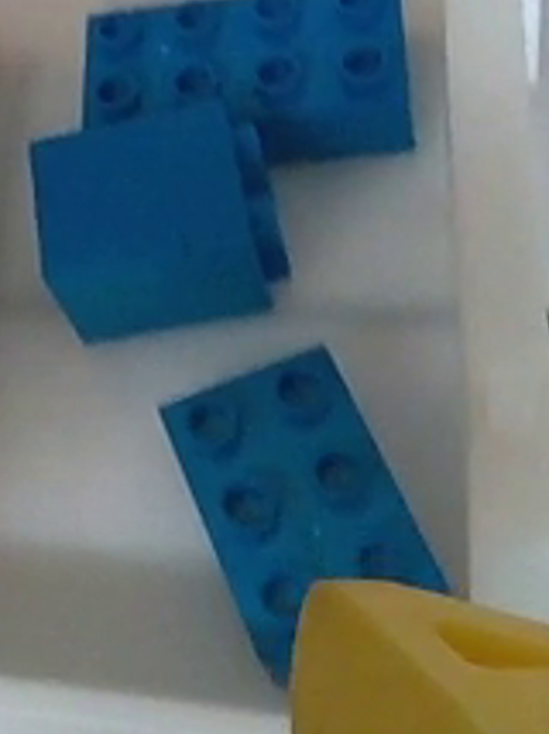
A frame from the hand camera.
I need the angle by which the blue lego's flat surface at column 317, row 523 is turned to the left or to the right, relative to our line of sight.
6 deg to the left.
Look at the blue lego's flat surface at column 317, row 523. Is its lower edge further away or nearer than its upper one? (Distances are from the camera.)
Nearer.
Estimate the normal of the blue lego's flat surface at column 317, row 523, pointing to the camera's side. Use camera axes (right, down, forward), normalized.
x=-0.13, y=-0.37, z=-0.92
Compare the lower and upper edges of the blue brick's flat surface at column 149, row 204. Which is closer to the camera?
The lower edge.
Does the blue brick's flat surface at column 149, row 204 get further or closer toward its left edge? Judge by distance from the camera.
Further.
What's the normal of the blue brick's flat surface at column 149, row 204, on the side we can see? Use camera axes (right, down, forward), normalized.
x=-0.12, y=-0.34, z=-0.93
